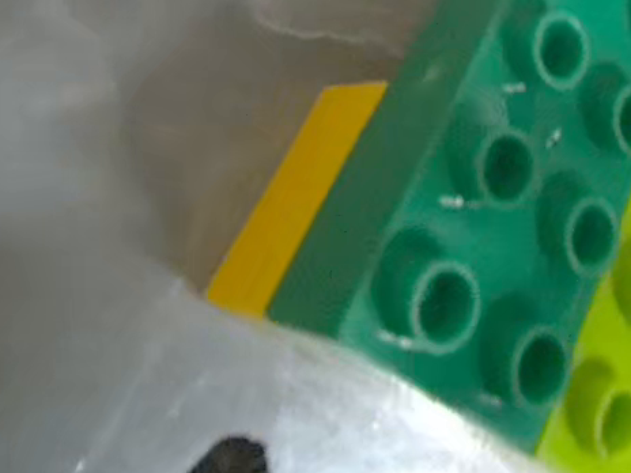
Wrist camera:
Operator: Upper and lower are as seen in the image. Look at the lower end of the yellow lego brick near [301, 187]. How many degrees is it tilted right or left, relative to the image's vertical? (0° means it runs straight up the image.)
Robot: 30 degrees left
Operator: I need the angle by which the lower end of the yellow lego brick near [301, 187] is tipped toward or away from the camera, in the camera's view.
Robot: 3 degrees toward
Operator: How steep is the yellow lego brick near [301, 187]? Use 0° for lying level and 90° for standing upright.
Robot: 7 degrees
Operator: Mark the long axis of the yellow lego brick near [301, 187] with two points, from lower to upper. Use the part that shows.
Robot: [229, 312] and [367, 74]
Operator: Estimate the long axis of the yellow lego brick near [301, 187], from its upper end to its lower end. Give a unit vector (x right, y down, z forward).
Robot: x=-0.49, y=0.87, z=-0.01
